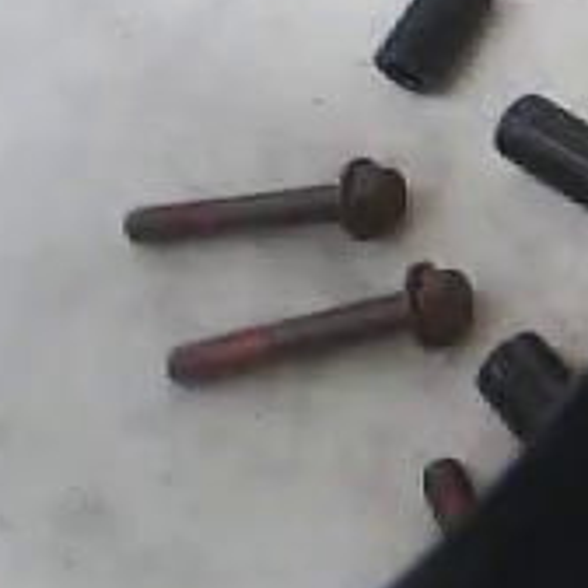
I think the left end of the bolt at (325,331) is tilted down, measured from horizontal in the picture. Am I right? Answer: yes
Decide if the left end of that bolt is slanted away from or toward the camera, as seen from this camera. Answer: away
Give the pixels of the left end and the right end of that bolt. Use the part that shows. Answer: (169,369) and (472,294)
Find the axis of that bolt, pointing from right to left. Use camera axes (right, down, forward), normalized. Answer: [-0.85, 0.19, 0.49]
